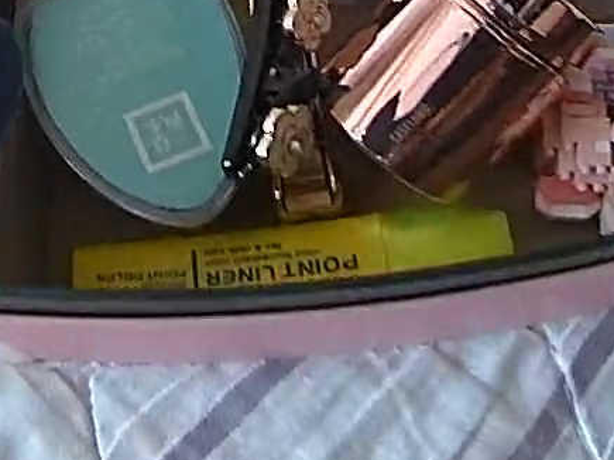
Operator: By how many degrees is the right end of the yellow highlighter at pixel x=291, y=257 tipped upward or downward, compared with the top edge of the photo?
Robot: up by 6 degrees
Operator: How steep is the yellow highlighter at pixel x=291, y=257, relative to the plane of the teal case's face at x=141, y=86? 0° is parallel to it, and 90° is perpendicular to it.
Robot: 3 degrees
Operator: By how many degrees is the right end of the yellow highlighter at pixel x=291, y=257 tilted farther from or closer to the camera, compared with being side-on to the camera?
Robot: closer by 7 degrees
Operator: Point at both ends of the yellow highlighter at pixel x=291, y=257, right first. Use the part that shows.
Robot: x=510, y=224 and x=71, y=269
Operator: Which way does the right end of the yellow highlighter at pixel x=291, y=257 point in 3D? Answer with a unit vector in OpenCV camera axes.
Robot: x=0.99, y=-0.13, z=-0.09
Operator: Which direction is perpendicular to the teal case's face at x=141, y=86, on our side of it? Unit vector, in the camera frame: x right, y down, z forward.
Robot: x=-0.06, y=-0.21, z=-0.98
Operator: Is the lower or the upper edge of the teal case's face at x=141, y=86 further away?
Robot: upper
